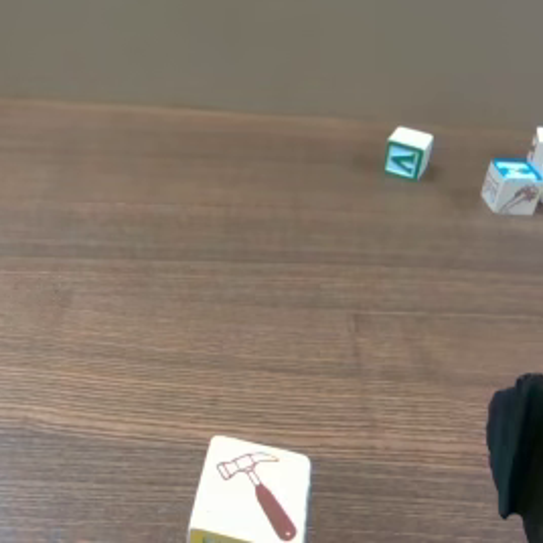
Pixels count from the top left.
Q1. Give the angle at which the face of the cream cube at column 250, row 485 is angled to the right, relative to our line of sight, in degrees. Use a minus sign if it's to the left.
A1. 10

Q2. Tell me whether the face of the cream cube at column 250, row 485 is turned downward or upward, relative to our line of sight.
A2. up

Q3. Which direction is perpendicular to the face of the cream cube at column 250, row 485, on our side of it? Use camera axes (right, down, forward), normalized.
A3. x=0.14, y=-0.80, z=-0.58

